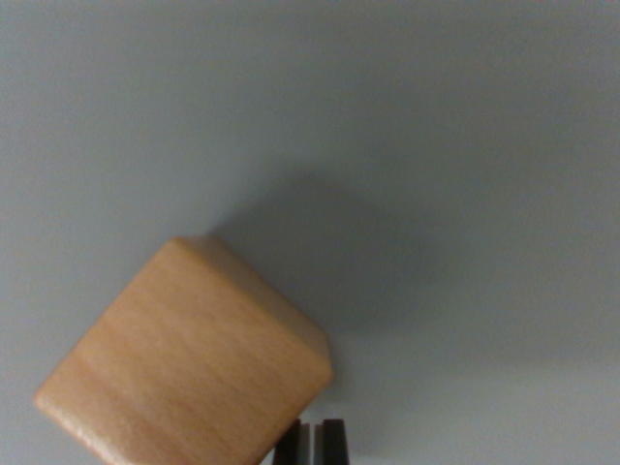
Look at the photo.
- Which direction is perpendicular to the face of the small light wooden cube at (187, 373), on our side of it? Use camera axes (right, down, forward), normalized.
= x=0.03, y=-0.04, z=-1.00
